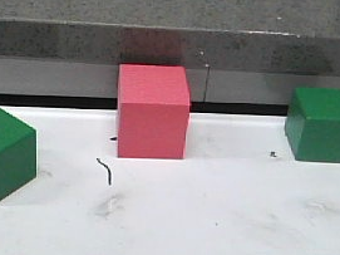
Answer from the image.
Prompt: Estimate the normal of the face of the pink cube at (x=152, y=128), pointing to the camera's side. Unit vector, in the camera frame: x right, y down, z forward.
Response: (0.06, 0.63, -0.77)

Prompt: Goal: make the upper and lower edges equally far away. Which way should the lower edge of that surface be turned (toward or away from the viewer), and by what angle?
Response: turn it 39° toward the viewer

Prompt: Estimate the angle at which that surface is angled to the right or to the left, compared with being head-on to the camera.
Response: 3° to the right

